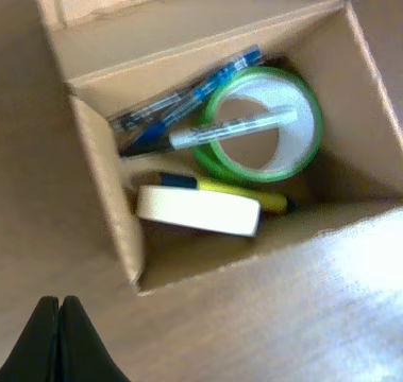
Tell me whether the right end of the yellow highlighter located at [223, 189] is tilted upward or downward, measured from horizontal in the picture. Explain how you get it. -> Ends: right [296, 205]; left [159, 175]
Result: down
